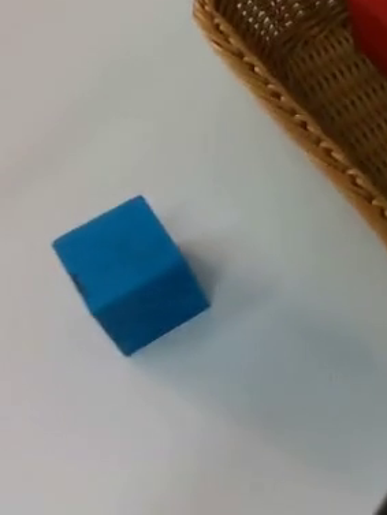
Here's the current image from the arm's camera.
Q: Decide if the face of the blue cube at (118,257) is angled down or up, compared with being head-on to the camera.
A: up
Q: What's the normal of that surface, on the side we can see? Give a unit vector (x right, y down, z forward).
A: [-0.25, -0.50, -0.83]
